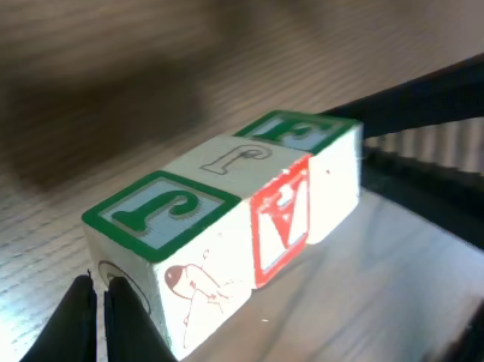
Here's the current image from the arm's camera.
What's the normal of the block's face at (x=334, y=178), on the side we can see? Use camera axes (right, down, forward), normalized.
[0.79, 0.24, -0.57]

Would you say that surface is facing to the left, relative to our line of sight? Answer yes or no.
no

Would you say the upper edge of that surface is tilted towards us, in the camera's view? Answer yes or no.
yes

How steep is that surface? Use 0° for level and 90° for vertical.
9 deg

